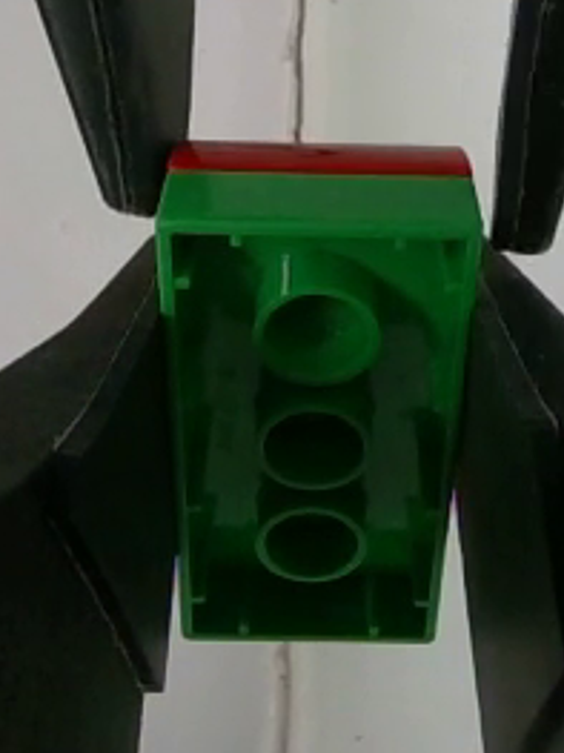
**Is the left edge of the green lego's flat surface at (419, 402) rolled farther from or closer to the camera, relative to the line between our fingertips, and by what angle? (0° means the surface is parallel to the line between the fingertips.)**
1° farther

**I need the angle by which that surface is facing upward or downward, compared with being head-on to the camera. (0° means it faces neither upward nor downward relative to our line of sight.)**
43° down

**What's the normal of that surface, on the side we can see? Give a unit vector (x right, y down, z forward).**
(-0.05, 0.66, -0.75)

